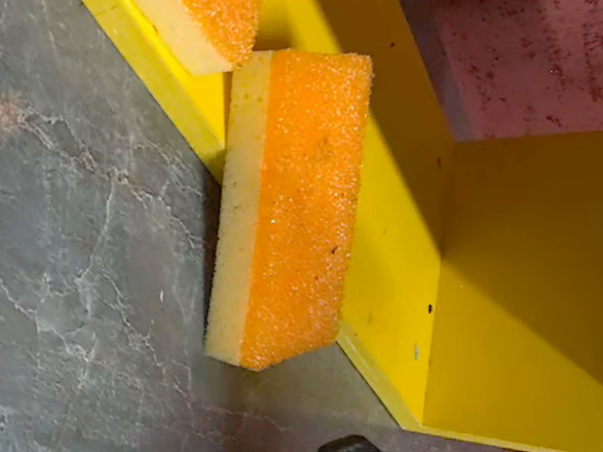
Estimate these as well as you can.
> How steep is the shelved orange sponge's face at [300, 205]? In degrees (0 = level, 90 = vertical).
10 deg
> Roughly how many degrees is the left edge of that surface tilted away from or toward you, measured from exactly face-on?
toward by 62 deg
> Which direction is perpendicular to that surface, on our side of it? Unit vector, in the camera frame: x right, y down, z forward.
x=0.88, y=0.06, z=-0.46
